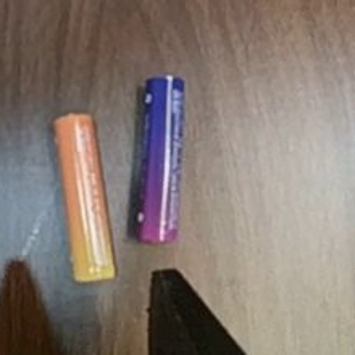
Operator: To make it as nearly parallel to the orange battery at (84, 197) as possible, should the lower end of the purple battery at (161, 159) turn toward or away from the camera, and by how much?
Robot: 0 degrees
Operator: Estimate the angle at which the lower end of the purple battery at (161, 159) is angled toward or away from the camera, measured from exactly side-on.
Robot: toward the camera by 6 degrees
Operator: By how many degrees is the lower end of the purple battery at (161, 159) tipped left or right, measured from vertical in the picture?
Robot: left by 2 degrees
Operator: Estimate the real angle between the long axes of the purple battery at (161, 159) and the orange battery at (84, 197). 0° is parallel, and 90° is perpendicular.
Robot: 11 degrees
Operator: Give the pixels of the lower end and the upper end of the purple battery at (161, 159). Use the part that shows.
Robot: (157, 243) and (163, 76)
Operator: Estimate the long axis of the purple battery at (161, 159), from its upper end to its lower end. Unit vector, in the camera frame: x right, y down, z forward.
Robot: (-0.03, 1.00, -0.07)
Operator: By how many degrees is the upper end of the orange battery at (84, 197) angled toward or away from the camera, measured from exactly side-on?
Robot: away from the camera by 3 degrees
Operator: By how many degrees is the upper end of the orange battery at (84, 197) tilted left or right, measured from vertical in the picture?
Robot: left by 7 degrees
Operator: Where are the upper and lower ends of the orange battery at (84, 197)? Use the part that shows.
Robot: (74, 114) and (94, 281)
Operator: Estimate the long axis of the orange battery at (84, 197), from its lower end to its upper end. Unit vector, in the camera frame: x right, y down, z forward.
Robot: (-0.16, -0.98, 0.06)
